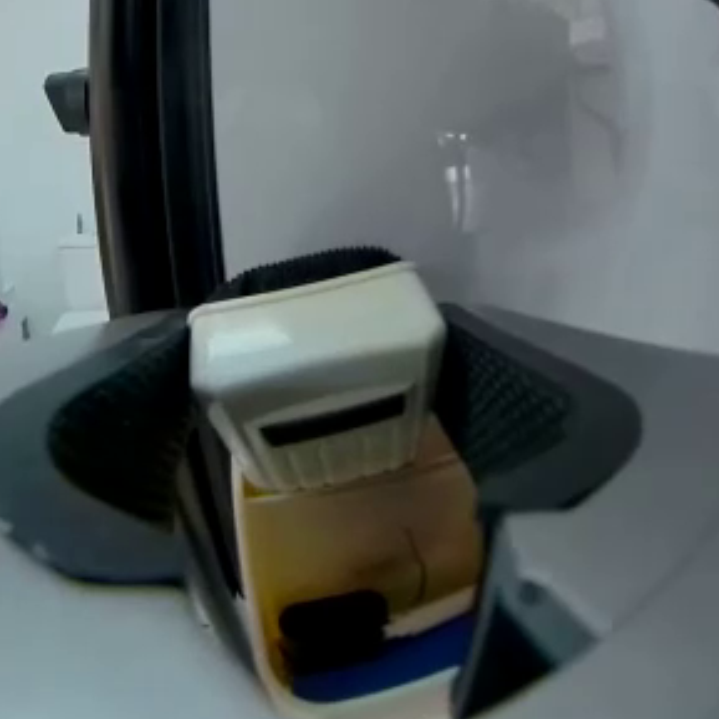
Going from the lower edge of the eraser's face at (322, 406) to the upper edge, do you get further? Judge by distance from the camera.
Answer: No
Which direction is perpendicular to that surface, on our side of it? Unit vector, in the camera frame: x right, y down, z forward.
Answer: (0.25, 0.74, -0.62)
